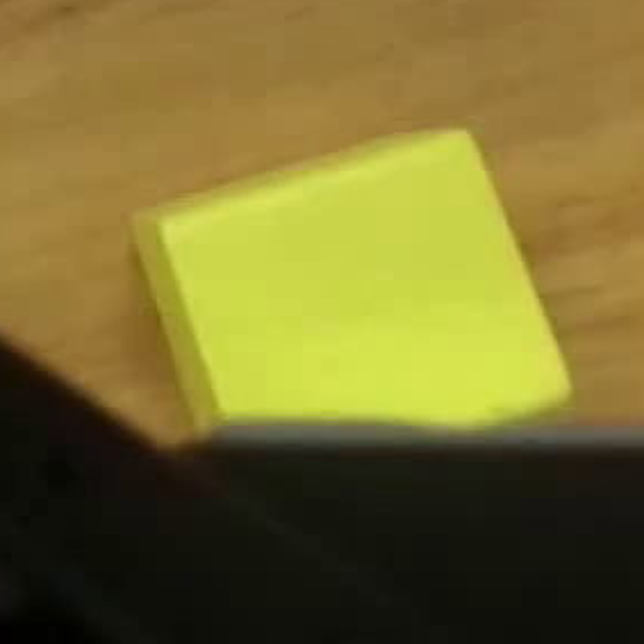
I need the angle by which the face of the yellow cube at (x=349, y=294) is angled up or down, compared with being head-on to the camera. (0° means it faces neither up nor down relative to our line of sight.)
7 deg up.

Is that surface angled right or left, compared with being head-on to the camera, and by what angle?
8 deg right.

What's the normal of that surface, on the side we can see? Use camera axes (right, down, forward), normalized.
x=0.12, y=-0.10, z=-0.99

